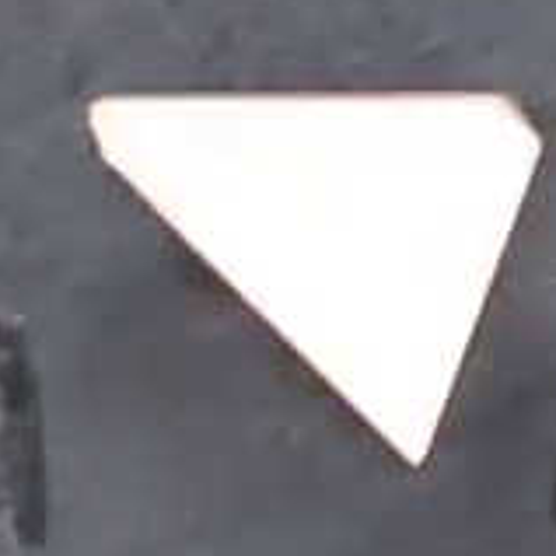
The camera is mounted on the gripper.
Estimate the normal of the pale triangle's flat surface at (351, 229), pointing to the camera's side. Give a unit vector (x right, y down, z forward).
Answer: x=0.13, y=0.51, z=-0.85
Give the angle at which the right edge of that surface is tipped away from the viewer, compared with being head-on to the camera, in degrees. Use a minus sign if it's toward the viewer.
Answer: 11
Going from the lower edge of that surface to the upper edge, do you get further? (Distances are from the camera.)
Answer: no
